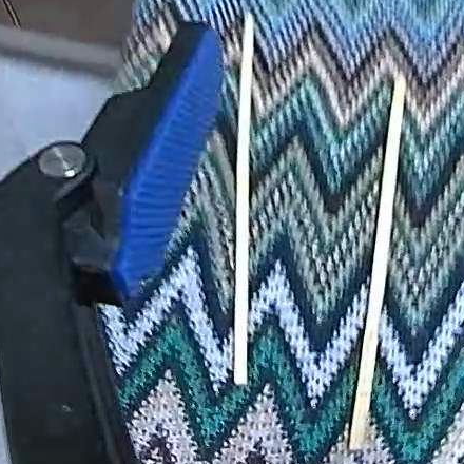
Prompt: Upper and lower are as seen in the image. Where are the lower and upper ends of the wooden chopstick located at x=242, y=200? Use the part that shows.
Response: x=242, y=385 and x=249, y=12

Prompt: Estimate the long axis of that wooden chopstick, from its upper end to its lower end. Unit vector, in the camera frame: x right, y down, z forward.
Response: (-0.04, 0.97, -0.26)

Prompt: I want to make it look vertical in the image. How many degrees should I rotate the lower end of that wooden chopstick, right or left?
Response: Turn it right by 1 deg

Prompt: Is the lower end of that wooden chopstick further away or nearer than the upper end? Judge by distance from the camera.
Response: Nearer

